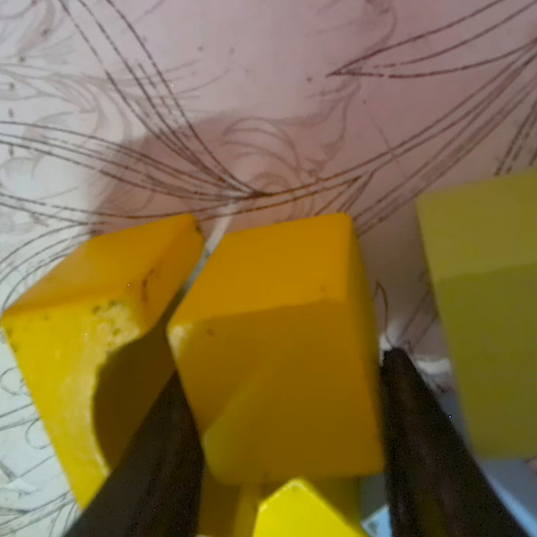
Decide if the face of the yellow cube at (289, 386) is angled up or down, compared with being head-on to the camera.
Down.
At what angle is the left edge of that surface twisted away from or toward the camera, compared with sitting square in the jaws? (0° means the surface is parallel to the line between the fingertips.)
Away by 5 degrees.
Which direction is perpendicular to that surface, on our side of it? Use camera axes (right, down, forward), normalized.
x=-0.13, y=0.46, z=-0.88
